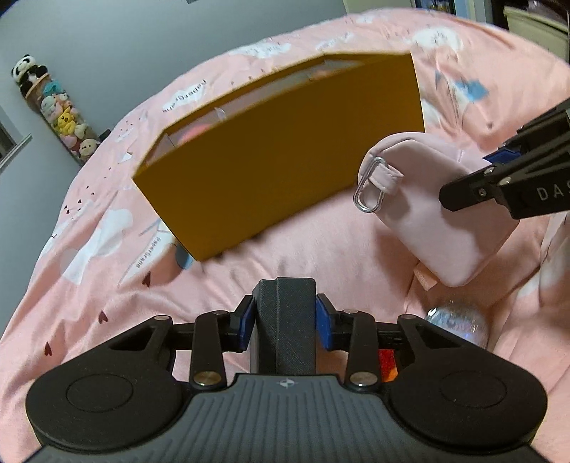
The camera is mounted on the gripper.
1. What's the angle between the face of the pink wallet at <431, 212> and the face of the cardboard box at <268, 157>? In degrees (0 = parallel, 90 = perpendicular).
58°
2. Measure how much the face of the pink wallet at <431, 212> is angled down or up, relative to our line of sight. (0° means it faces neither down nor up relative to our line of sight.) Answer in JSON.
{"direction": "down", "degrees": 22}
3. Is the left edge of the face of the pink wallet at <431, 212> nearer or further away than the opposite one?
further away
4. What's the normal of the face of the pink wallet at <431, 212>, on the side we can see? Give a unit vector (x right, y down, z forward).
[-0.67, 0.43, -0.60]
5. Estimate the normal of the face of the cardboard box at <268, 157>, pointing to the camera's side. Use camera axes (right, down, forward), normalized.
[0.27, 0.55, -0.79]
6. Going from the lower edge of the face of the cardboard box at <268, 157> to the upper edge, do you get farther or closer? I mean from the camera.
closer
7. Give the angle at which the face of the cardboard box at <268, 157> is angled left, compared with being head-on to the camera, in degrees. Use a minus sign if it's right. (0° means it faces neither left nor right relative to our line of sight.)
-13
